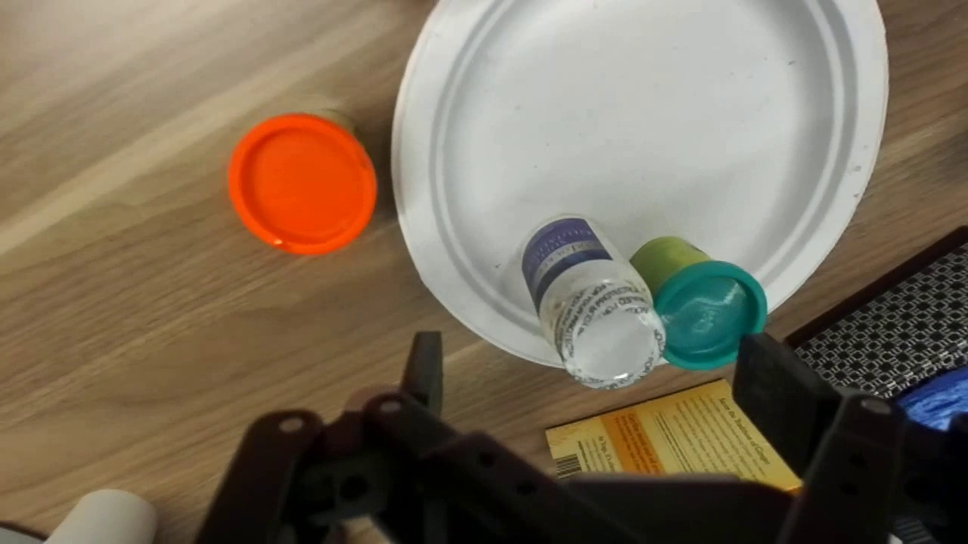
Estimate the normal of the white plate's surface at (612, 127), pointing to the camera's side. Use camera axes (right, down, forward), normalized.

x=0.09, y=0.46, z=-0.88

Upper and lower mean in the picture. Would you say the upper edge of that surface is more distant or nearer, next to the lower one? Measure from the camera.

nearer

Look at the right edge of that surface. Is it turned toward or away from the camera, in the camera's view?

away

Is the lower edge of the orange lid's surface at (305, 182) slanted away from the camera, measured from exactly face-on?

yes

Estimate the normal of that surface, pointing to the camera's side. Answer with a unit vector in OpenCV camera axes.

x=0.07, y=0.43, z=-0.90

